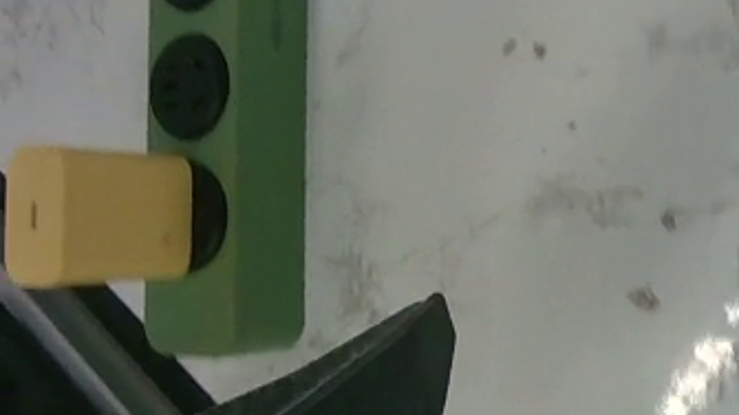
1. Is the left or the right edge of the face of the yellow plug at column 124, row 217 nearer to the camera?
left
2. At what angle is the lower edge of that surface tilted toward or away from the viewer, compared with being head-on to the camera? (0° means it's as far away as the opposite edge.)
1° toward
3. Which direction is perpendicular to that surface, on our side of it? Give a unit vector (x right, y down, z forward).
[0.73, -0.02, -0.68]
